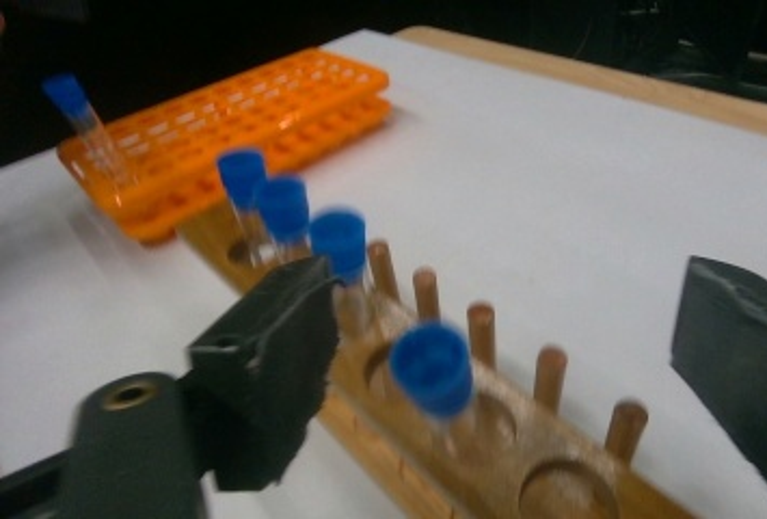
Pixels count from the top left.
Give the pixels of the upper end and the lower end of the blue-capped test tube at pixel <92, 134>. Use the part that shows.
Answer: <55, 75> and <125, 186>
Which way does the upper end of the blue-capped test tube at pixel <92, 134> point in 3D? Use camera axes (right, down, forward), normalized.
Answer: [-0.07, -0.66, -0.74]
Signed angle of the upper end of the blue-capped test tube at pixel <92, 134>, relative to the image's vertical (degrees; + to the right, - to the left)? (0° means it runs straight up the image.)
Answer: -32
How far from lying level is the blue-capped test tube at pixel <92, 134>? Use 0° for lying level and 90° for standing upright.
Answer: 81 degrees
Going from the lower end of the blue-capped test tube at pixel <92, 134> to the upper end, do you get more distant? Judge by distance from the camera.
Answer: Nope
